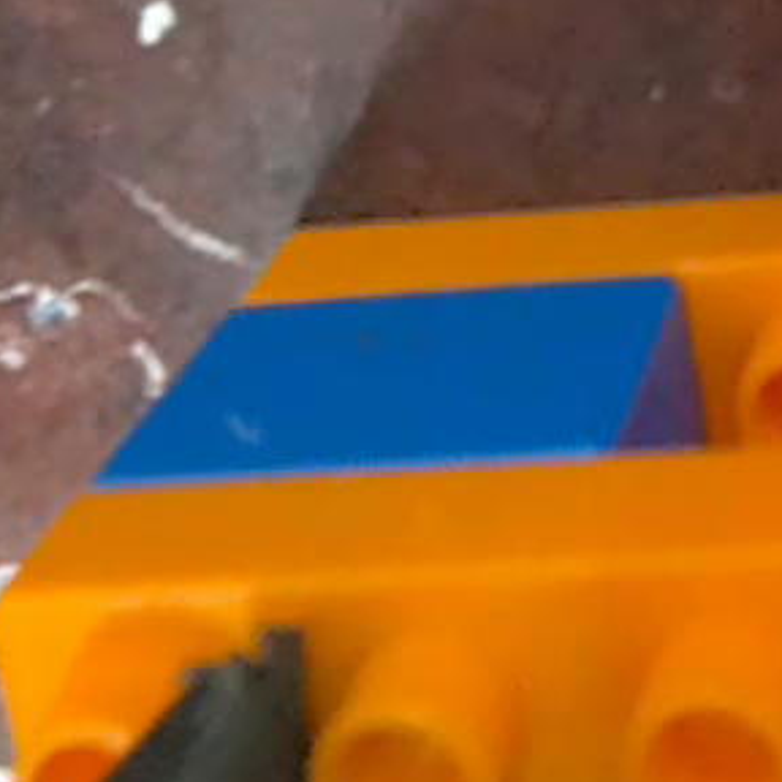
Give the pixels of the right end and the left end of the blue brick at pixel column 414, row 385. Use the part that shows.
column 702, row 356 and column 99, row 417
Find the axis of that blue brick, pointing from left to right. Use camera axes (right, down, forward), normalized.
x=0.94, y=-0.04, z=-0.33
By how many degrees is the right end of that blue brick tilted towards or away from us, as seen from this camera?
19 deg towards
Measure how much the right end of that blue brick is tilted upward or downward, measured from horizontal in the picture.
6 deg up
